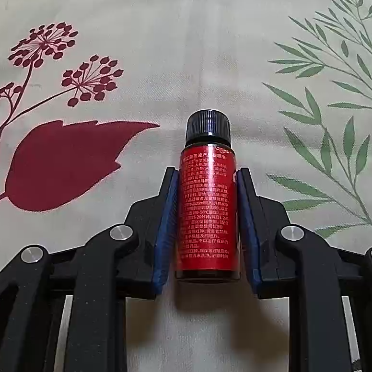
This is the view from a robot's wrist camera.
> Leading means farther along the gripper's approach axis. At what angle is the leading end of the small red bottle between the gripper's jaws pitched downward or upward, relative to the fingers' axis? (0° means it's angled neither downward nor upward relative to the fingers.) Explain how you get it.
Ends: upper (x=209, y=109); lower (x=206, y=281)
Axis, lower to upper (right, down, forward): (0.05, -0.90, 0.42)
Fingers: (0.06, -0.51, 0.86)
Result: 34 degrees upward
